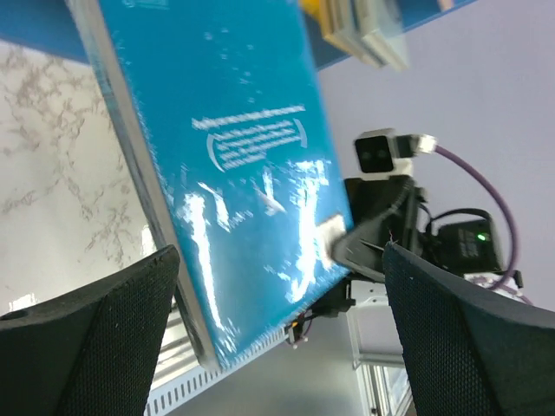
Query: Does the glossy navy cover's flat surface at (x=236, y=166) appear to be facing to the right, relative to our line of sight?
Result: Yep.
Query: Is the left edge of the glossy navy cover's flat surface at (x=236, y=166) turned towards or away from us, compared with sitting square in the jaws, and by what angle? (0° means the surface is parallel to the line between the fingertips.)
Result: 43° towards.
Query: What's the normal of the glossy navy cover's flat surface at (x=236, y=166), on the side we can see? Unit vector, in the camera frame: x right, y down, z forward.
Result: (0.67, -0.08, -0.73)
